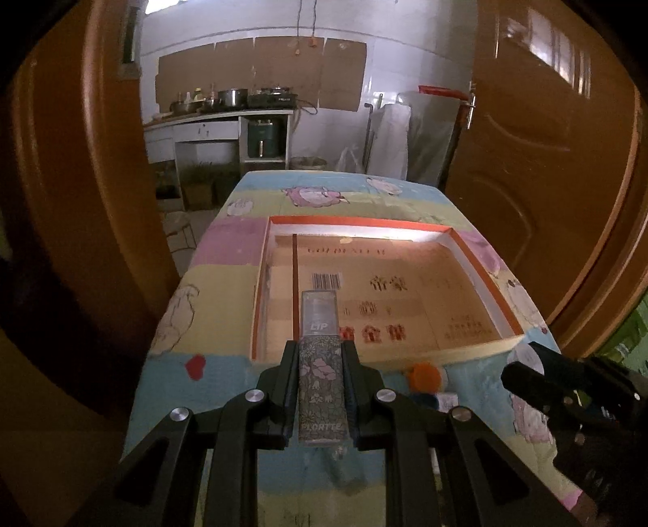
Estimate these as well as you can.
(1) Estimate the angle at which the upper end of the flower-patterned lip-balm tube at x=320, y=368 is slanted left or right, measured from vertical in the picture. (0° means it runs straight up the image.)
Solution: 2° left
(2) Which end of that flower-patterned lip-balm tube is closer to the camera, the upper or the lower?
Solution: lower
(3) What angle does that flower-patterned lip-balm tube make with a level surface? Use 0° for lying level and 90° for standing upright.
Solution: 8°
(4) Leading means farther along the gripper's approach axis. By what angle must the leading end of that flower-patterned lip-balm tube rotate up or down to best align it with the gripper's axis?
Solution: turn it 37° down
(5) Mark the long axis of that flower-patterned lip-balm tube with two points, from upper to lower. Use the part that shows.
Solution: x=317, y=290 and x=323, y=446
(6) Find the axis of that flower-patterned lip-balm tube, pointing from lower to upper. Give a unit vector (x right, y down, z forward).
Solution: [-0.04, -0.75, 0.66]
